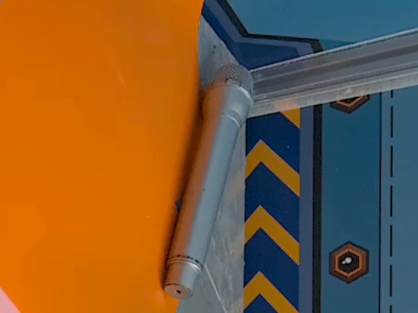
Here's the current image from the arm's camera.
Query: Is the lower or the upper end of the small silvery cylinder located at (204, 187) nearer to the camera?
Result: The lower end.
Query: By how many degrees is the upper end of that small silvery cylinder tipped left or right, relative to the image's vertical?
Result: 15 deg right.
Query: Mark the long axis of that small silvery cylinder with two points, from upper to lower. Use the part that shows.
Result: (237, 64) and (175, 298)
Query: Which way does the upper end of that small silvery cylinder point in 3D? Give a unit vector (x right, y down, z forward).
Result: x=0.19, y=-0.76, z=0.63
